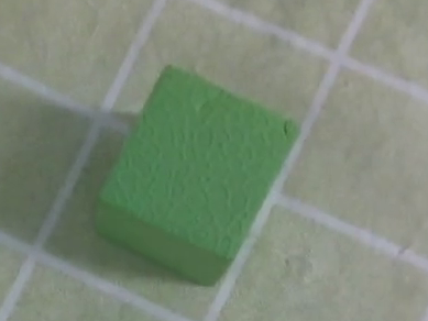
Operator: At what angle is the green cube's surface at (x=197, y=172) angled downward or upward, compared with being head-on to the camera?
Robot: Upward by 18 degrees
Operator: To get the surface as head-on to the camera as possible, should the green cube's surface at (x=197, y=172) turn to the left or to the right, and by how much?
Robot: Turn it to the left by 8 degrees
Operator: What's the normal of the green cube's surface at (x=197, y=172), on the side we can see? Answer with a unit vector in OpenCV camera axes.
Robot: [0.15, -0.32, -0.93]
